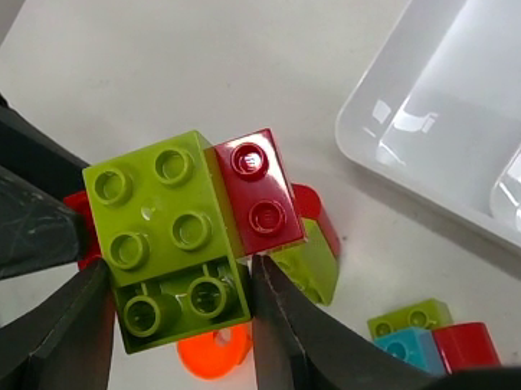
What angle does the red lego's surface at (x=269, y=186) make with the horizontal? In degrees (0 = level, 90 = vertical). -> 35°.
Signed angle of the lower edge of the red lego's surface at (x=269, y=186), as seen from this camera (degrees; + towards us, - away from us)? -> 10
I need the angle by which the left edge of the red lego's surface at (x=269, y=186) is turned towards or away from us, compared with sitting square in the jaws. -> 6° away from us.
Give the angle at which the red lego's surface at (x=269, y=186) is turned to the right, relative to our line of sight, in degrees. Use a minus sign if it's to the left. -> 0
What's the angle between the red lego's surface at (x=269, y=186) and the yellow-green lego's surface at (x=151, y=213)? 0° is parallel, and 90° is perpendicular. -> 6°.
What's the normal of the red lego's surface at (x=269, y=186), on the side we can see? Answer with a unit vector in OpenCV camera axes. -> (-0.01, -0.16, -0.99)
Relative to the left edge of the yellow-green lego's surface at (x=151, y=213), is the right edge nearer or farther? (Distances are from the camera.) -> Nearer.
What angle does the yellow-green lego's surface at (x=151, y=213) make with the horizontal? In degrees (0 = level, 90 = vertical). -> 29°.
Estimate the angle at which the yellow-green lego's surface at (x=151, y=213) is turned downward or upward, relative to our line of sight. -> 11° upward.
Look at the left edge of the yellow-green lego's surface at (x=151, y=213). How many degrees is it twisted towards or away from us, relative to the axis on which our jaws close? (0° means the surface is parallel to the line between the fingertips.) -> 11° away from us.
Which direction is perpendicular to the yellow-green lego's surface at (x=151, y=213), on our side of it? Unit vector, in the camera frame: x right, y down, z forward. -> (-0.11, -0.21, -0.97)
